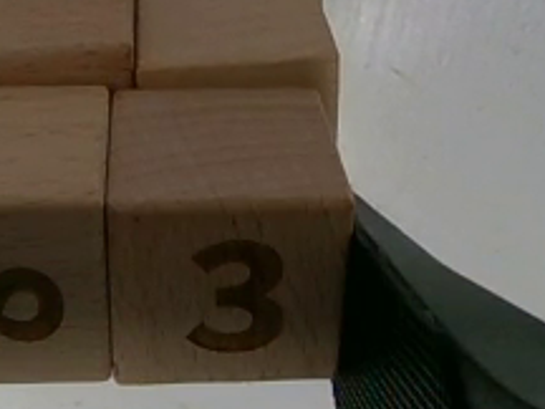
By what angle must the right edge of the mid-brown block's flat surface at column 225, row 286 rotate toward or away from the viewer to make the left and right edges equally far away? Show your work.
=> Normal (right, down, forward): x=0.10, y=0.53, z=-0.84
Result: turn it toward the viewer by 4°
